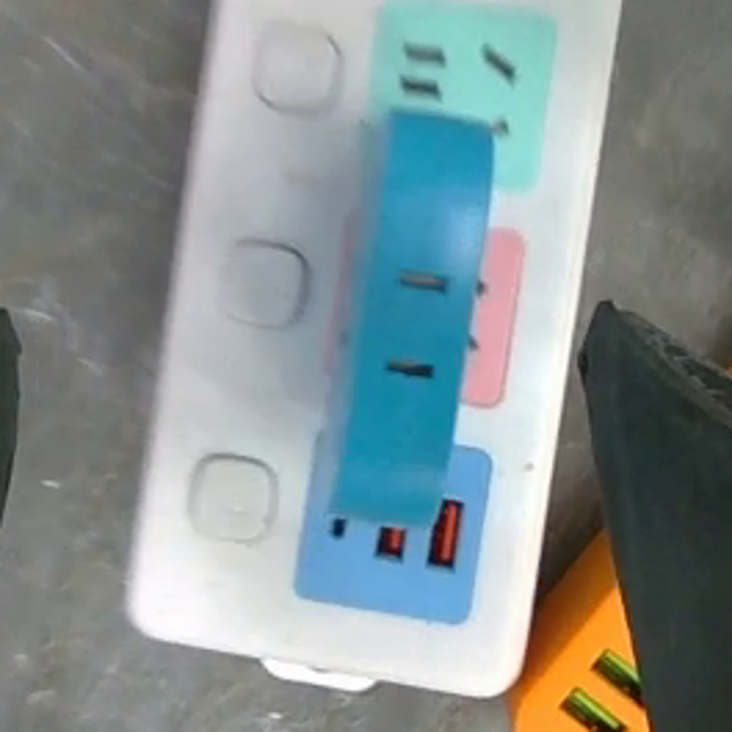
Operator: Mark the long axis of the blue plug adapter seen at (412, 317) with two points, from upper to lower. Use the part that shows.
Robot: (446, 116) and (377, 524)
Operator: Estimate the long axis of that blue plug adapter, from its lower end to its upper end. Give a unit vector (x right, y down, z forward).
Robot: (0.17, -0.98, -0.10)
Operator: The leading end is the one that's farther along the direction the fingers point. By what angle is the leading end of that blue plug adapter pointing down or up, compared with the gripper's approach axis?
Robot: 38 degrees up
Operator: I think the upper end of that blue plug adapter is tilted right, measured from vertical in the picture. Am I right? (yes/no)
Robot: yes
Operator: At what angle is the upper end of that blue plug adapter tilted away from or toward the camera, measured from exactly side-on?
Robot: 3 degrees toward
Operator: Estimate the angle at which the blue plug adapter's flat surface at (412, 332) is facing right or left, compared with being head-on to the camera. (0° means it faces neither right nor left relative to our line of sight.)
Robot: 5 degrees right
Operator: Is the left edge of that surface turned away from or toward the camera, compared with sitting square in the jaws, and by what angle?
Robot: 0 degrees
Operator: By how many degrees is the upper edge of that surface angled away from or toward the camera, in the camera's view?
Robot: 5 degrees toward
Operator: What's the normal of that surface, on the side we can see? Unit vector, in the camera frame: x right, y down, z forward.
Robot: (0.04, 0.11, -0.99)
